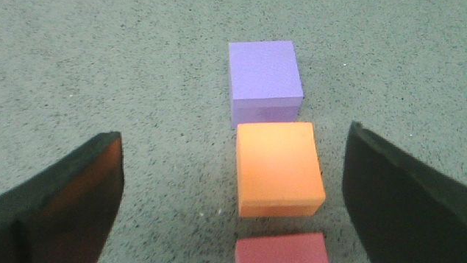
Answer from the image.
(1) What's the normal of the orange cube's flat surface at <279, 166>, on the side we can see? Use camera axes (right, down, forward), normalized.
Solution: (0.01, -0.42, -0.91)
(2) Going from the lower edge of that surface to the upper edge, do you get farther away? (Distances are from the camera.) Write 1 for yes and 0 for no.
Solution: 1
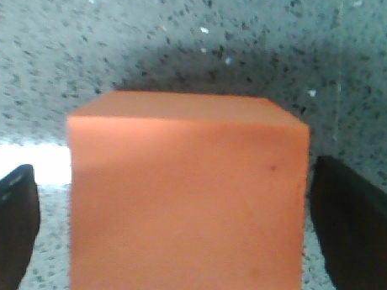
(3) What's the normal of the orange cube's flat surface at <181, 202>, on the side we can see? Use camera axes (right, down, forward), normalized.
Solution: (0.02, 0.24, -0.97)
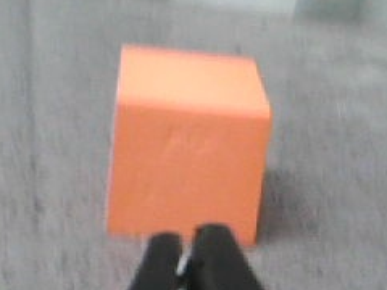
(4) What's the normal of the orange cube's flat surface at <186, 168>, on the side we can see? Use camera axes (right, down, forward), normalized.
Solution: (0.03, 0.45, -0.90)
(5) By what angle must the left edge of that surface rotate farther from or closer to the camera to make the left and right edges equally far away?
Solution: Turn it farther from the camera by 1 deg.
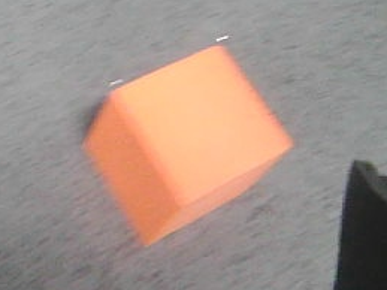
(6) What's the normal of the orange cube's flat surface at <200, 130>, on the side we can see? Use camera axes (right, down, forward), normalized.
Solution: (0.32, -0.42, -0.85)
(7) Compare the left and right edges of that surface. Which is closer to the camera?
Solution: Left.
